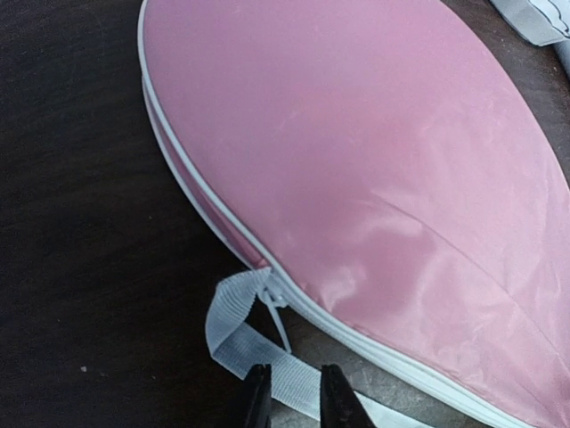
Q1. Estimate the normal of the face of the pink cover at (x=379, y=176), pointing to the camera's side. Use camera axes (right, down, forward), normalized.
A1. x=0.24, y=-0.17, z=-0.95

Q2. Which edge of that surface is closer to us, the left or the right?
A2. The left edge

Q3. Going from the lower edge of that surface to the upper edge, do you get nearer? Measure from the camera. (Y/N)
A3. N

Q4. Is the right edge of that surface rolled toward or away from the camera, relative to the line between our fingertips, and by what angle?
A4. 16 degrees away from the camera

